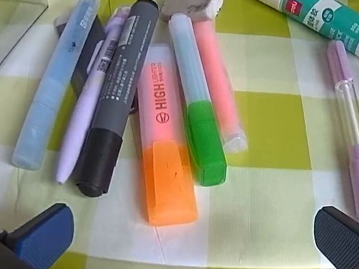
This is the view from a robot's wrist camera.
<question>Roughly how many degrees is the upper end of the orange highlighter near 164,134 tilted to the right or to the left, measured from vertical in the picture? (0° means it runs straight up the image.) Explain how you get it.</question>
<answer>Ends: upper 158,43; lower 171,225
Result: 4° left</answer>
